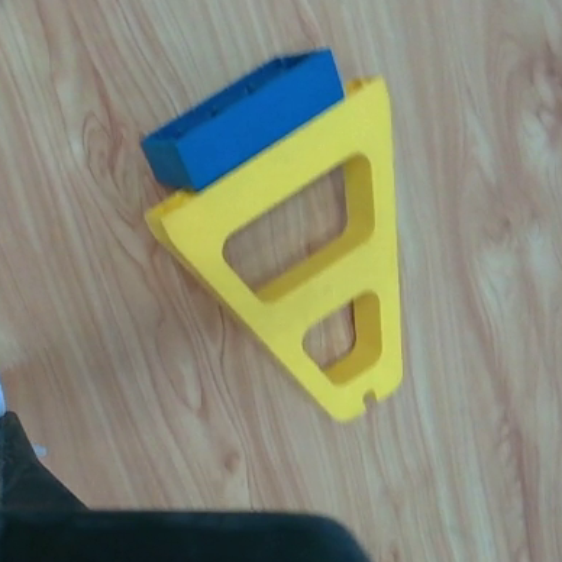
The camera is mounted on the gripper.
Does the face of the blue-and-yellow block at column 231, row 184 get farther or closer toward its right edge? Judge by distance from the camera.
Farther.
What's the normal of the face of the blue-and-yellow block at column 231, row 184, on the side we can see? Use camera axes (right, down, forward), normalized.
(0.57, 0.22, -0.79)
